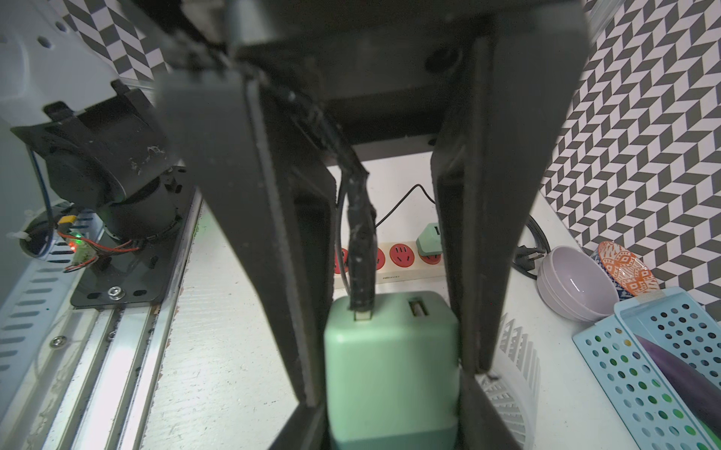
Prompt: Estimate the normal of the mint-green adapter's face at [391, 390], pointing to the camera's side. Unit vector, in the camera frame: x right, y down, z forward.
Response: (0.01, 0.04, -1.00)

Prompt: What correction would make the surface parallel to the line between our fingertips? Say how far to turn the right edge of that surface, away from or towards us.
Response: Turn it 4° towards us.

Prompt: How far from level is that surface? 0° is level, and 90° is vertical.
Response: 43°.

